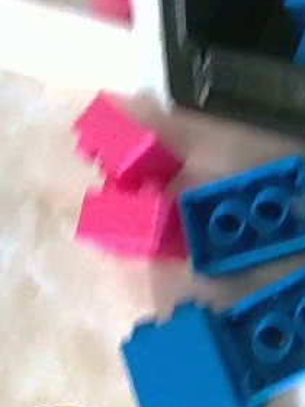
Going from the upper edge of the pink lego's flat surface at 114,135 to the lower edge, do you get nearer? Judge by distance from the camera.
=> yes
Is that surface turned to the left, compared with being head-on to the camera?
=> yes
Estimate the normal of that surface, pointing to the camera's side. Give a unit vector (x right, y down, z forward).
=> [-0.45, -0.27, -0.85]
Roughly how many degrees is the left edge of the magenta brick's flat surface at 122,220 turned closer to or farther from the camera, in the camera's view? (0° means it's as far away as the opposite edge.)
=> 30° farther
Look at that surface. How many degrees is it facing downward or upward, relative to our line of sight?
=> 16° up
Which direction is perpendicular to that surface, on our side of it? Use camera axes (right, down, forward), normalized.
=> [-0.45, -0.26, -0.85]
